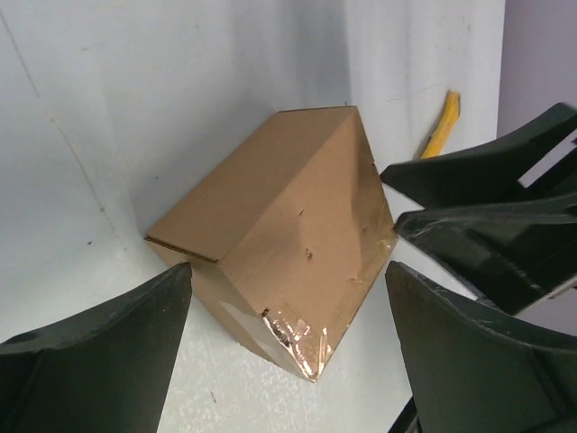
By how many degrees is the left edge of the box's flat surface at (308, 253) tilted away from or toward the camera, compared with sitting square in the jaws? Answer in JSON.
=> {"direction": "toward", "degrees": 47}
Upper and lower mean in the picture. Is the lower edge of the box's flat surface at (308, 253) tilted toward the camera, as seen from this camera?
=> nope
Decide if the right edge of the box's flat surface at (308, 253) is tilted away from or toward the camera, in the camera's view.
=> away
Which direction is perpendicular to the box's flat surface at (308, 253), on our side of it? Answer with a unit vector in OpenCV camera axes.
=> (0.73, 0.12, -0.68)
